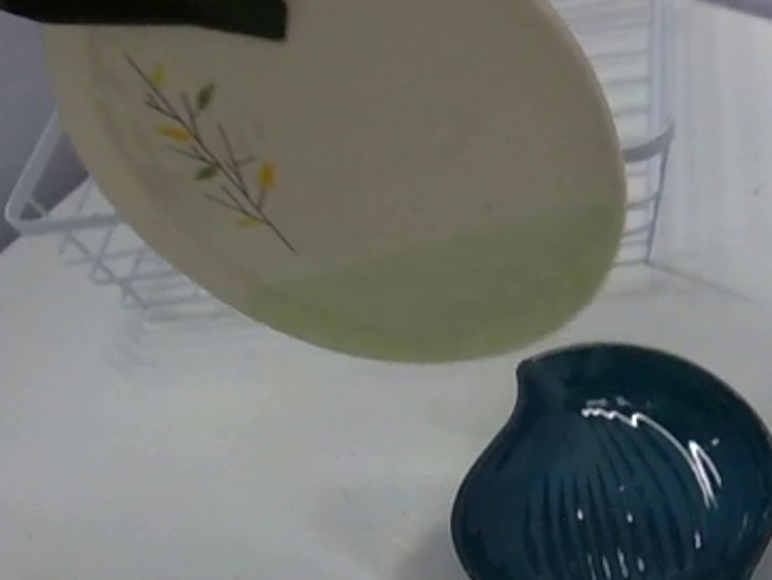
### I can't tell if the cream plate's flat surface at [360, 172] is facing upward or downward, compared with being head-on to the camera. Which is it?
down

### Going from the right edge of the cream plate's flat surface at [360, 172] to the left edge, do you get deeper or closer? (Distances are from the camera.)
deeper

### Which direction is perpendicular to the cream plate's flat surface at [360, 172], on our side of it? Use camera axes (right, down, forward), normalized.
[-0.24, 0.69, -0.68]

